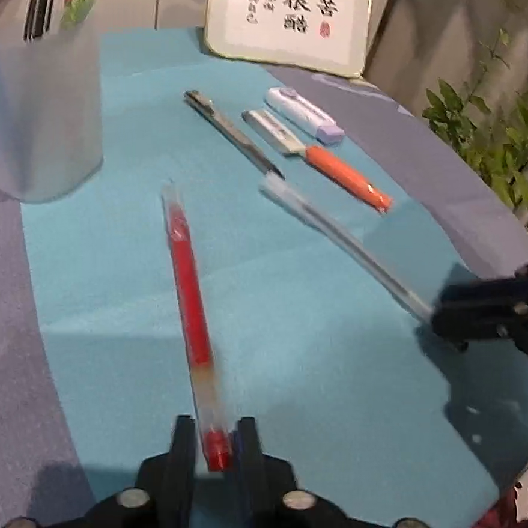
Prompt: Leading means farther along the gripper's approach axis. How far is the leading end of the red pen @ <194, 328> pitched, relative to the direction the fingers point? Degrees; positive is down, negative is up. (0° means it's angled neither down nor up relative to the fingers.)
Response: -47

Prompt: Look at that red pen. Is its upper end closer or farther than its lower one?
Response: Farther

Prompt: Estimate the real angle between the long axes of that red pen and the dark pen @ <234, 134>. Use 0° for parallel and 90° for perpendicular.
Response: 19°

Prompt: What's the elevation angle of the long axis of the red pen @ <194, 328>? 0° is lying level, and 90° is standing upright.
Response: 0°

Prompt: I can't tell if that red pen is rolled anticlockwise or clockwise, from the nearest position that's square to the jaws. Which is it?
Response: Anticlockwise

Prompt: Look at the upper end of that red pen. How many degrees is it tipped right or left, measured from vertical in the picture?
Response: Left by 10°

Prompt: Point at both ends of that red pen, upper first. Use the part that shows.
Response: <171, 184> and <221, 471>

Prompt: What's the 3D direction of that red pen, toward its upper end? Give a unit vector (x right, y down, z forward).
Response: (-0.24, -0.78, 0.58)

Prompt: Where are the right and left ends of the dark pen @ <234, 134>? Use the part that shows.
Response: <280, 180> and <186, 91>

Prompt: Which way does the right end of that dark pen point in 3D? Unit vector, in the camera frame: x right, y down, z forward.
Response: (0.53, 0.73, -0.44)

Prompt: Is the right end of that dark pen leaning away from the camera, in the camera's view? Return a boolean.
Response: False

